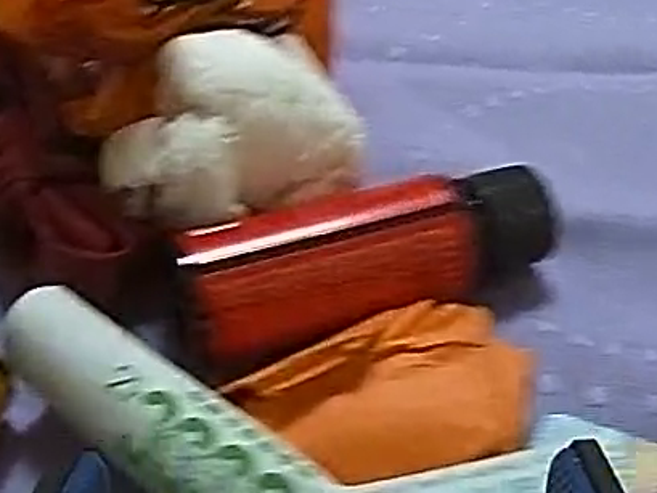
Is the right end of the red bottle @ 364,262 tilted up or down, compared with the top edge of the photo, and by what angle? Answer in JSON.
{"direction": "up", "degrees": 16}
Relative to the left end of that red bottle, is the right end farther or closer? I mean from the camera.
farther
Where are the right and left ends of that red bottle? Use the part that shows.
555,206 and 173,316
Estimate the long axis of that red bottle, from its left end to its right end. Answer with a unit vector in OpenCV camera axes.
[0.91, -0.25, 0.34]
